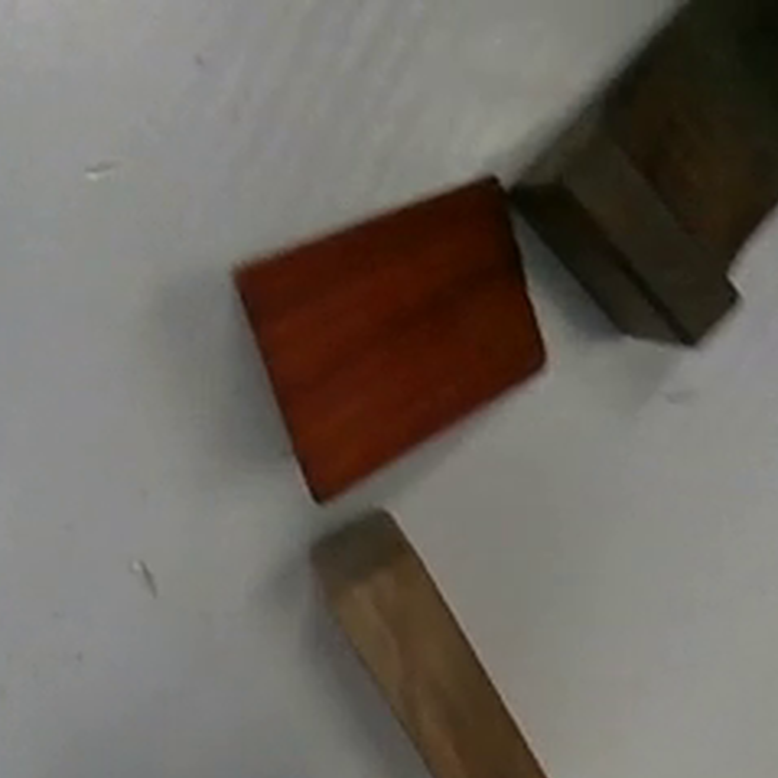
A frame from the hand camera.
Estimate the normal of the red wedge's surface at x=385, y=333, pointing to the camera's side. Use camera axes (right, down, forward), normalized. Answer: [0.75, -0.15, -0.64]
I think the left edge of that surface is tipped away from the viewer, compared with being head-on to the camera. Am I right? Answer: No.
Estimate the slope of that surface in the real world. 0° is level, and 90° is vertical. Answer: 44°.
